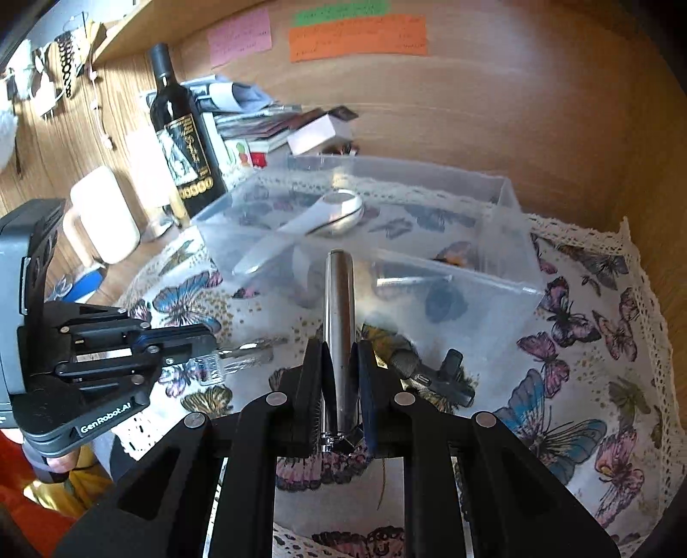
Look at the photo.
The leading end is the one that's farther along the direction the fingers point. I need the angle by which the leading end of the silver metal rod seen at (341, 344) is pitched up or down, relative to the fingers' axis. 42 degrees up
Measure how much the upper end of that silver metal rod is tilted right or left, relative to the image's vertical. 3 degrees left
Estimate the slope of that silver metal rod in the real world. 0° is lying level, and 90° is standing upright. 11 degrees
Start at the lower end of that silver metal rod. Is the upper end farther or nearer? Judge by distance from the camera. farther
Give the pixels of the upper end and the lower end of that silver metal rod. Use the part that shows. (336, 249) and (347, 439)
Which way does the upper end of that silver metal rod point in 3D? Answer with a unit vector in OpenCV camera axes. [-0.06, -0.82, 0.57]
